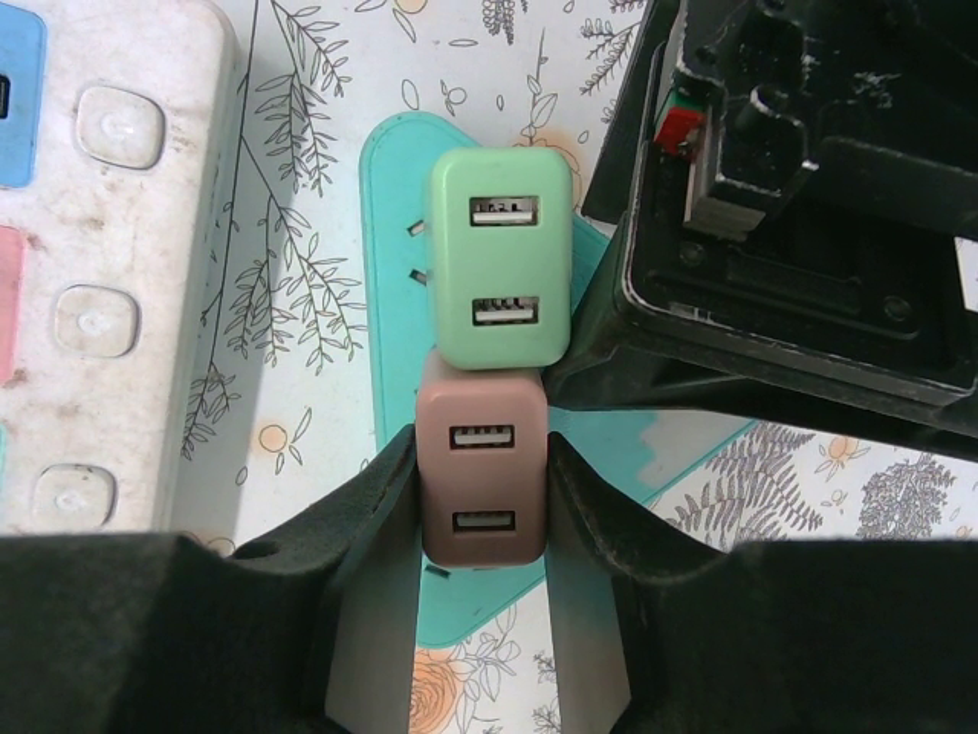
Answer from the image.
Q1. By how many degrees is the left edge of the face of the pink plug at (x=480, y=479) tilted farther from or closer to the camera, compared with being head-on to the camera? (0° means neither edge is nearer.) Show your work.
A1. Normal (right, down, forward): (0.04, 0.22, -0.97)
Result: closer by 2°

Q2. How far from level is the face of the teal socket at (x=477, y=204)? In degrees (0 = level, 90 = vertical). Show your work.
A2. Normal (right, down, forward): (0.10, 0.28, -0.95)
Up: (0.33, 0.23, -0.91)
Result: 14°

